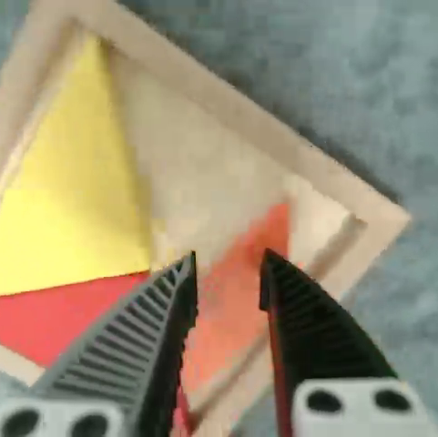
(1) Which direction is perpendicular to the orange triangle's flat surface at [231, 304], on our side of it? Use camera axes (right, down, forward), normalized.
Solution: x=-0.08, y=0.30, z=-0.95
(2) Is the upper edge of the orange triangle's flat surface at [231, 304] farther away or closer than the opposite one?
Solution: closer
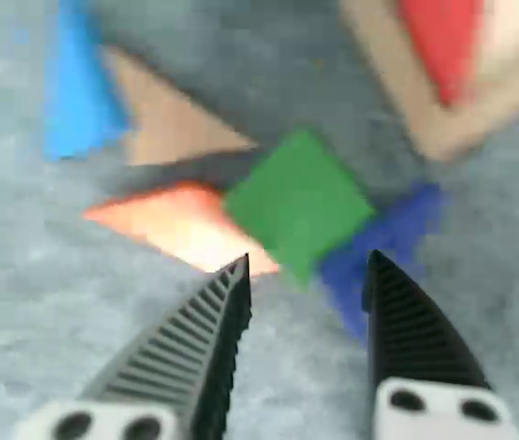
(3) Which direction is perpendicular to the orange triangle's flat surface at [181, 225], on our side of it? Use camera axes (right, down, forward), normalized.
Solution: x=-0.07, y=0.41, z=-0.91
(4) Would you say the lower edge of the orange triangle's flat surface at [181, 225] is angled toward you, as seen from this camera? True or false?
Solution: false
